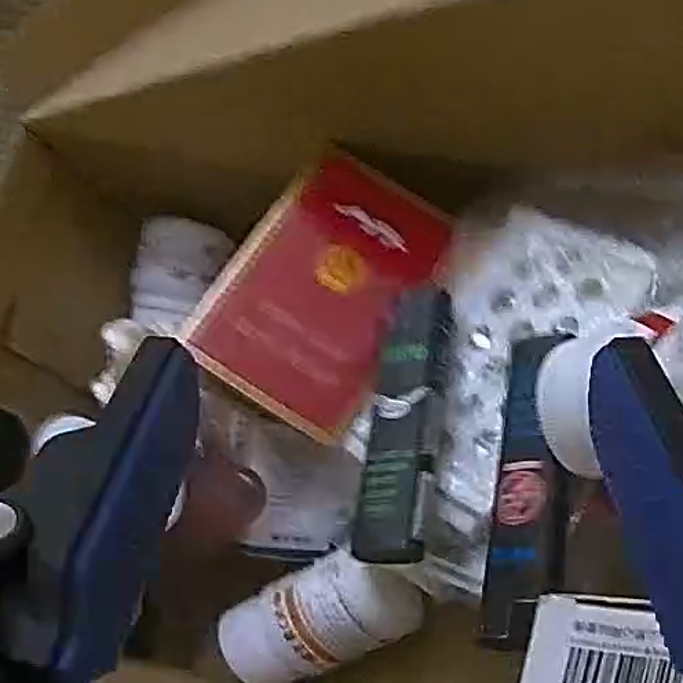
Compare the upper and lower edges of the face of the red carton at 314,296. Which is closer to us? The lower edge
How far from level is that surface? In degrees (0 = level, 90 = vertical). 43 degrees
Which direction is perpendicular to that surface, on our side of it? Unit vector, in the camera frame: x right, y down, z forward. [0.18, -0.28, -0.94]
